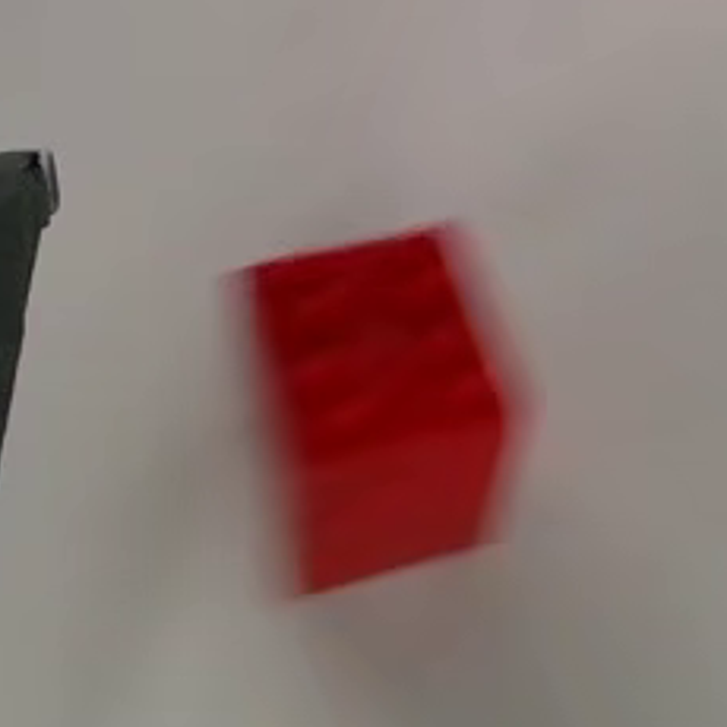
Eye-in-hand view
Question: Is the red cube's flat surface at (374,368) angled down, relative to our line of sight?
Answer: No

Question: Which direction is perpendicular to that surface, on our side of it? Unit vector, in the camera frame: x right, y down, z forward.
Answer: (-0.01, -0.53, -0.85)

